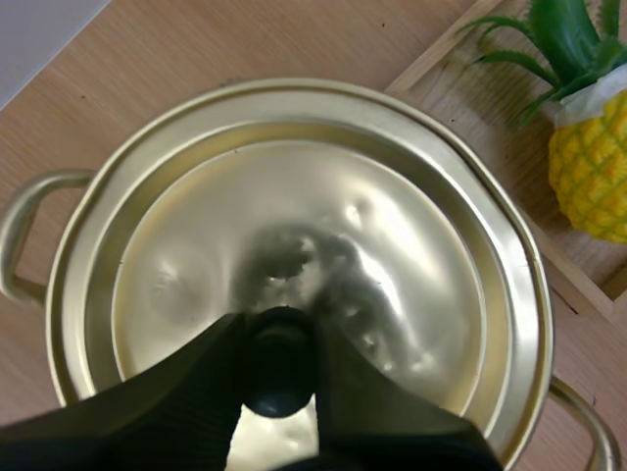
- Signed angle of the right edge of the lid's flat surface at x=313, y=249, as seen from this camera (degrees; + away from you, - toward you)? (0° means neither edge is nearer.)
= -3
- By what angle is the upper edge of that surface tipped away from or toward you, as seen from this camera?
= Toward me by 6°
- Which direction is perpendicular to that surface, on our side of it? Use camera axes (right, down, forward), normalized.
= x=-0.06, y=0.06, z=-1.00
